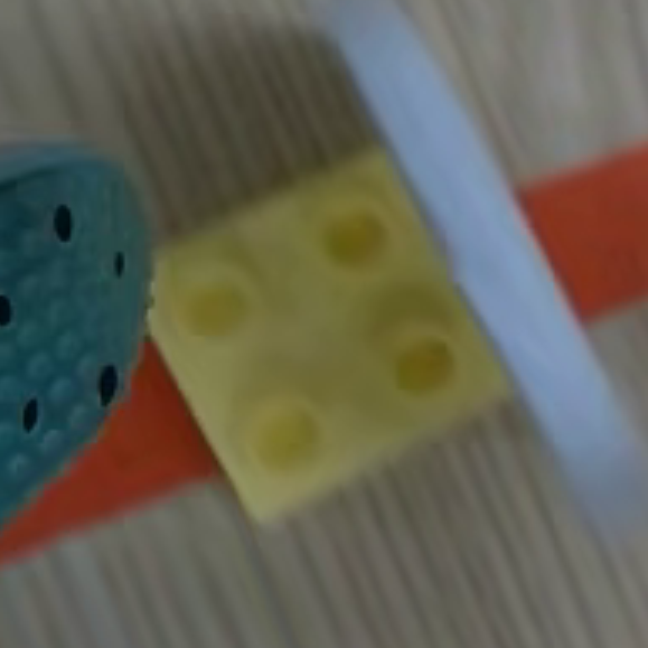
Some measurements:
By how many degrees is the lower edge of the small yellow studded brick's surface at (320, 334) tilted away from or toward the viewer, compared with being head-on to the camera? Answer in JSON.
{"direction": "away", "degrees": 7}
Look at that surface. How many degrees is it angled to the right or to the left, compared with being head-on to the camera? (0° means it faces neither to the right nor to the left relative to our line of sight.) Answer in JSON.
{"direction": "left", "degrees": 3}
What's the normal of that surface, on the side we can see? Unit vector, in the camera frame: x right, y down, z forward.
[-0.04, 0.11, -0.99]
